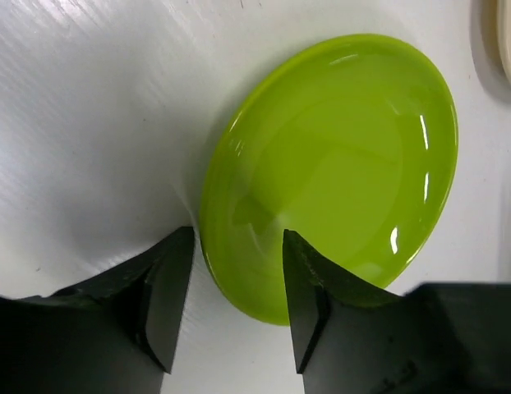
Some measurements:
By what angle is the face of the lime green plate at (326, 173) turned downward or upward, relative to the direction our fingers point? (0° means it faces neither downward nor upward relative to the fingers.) up by 26 degrees
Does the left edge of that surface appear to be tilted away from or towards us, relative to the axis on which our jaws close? towards
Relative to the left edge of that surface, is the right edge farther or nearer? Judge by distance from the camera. farther
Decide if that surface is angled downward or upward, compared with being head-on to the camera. down
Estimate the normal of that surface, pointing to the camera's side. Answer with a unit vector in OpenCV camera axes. (0.41, 0.38, -0.83)
